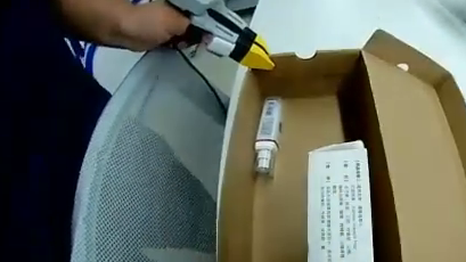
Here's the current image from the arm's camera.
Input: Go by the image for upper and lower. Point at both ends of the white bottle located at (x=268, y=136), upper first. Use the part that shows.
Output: (x=274, y=97) and (x=263, y=174)
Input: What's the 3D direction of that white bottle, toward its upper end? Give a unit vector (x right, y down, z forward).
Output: [0.19, -0.84, 0.51]
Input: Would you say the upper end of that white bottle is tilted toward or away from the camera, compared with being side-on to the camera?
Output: away
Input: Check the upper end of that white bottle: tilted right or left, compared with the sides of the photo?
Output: right
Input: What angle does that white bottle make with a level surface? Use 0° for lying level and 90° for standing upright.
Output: 3 degrees
